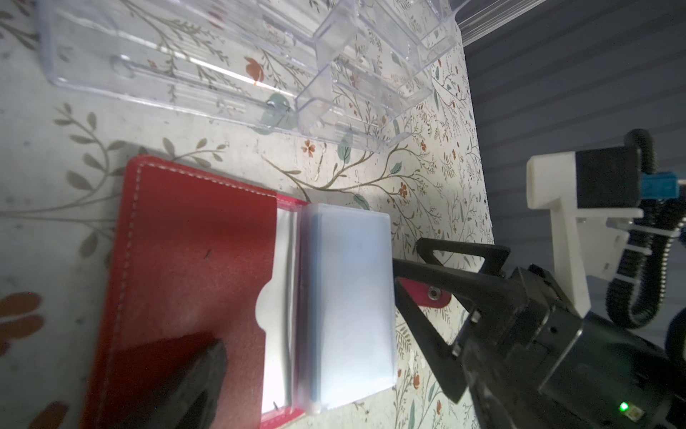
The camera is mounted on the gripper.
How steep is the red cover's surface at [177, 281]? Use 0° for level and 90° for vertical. 1 degree
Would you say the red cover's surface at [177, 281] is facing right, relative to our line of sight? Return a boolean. True
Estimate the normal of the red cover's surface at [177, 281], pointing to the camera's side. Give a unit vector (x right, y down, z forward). (0.75, -0.13, -0.65)
